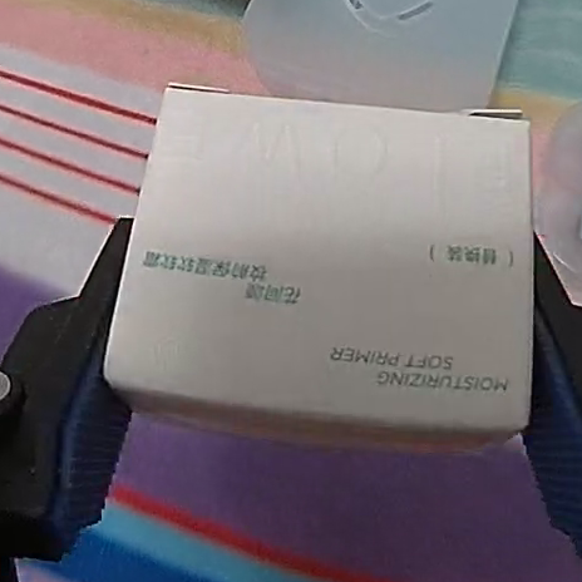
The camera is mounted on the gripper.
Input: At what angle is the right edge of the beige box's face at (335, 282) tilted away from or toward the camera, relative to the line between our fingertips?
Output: toward the camera by 3°
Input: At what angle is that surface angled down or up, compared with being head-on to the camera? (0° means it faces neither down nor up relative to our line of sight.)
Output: up by 10°
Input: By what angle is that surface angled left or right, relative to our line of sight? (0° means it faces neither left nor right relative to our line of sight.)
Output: left by 2°
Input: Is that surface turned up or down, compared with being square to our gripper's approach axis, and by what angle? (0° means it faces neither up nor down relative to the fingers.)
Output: up by 43°
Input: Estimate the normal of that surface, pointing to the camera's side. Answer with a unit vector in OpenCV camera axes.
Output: (-0.08, -0.16, -0.98)
